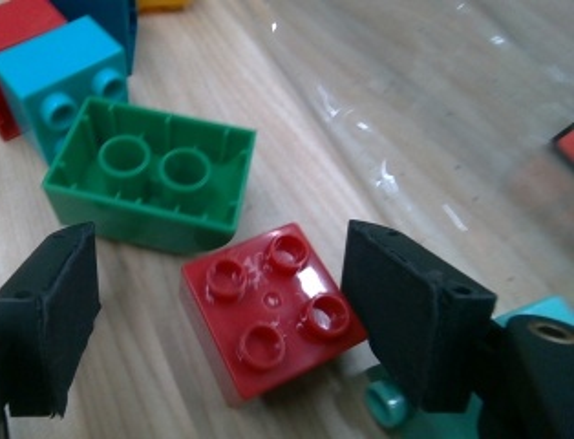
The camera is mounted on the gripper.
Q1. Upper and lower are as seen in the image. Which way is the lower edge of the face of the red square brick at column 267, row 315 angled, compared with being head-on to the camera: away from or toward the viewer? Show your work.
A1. Normal (right, down, forward): [0.26, -0.45, -0.85]
Result: Toward

